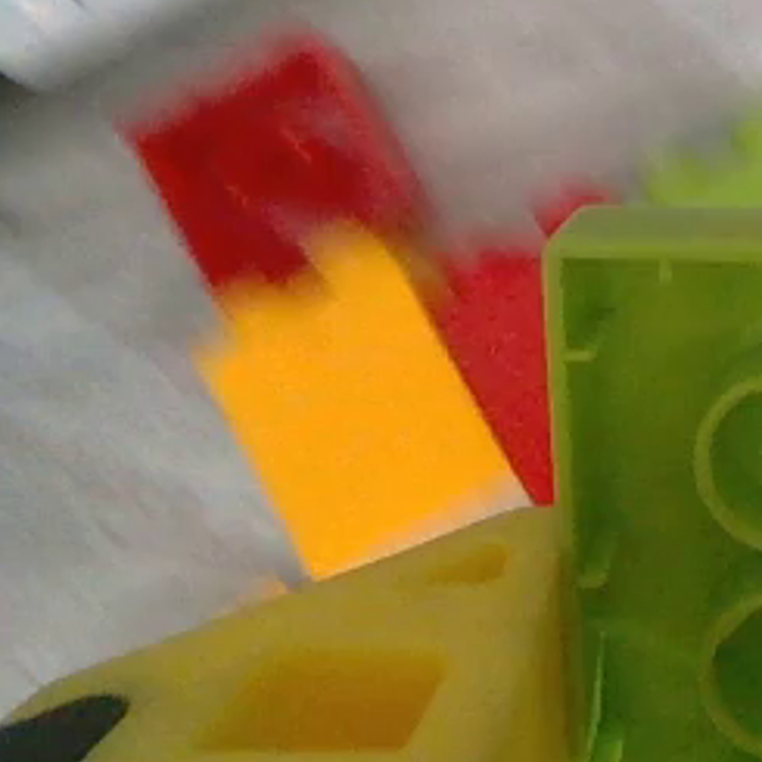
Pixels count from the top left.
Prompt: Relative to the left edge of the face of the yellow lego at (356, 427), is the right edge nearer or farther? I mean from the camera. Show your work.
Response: Normal (right, down, forward): x=-0.29, y=0.11, z=-0.95
Result: Nearer

